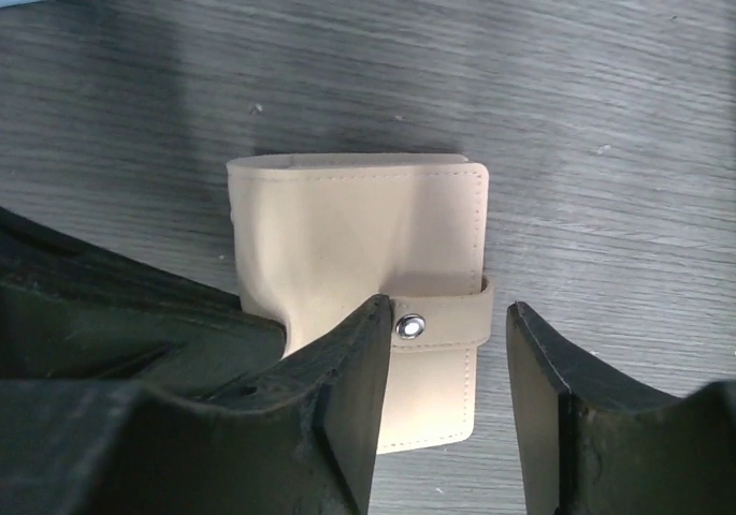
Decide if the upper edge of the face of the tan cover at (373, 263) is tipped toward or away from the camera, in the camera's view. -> toward
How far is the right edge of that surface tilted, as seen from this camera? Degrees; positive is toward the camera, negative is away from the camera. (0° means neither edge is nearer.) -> -4
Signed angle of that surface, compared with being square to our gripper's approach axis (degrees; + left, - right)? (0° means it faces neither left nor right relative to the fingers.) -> -16
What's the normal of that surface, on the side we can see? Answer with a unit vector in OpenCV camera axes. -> (0.05, 0.33, -0.94)
